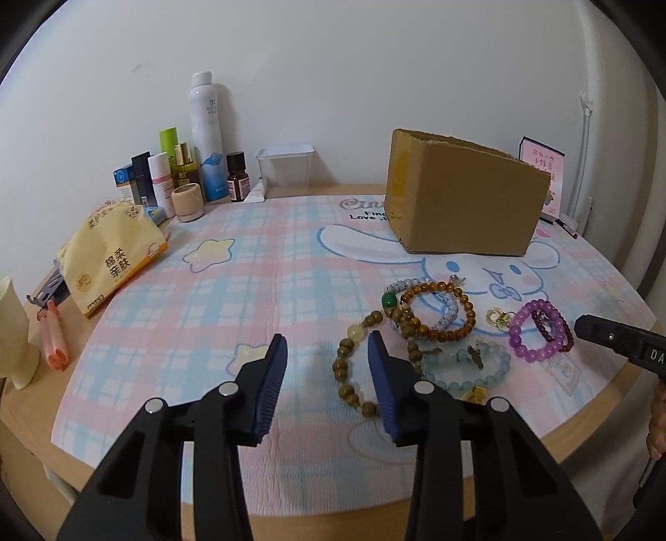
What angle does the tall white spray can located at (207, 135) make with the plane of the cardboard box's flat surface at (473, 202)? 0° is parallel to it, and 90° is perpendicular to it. 4 degrees
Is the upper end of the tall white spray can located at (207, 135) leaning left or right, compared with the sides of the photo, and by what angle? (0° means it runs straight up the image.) 7 degrees left
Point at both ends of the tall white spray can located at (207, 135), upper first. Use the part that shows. (201, 72) and (218, 200)
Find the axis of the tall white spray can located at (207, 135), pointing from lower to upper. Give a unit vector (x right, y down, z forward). [-0.03, -0.83, -0.55]
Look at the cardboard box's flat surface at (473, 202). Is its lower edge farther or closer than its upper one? farther
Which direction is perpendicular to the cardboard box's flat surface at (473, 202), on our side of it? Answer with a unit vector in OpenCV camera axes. [0.04, 0.60, -0.80]
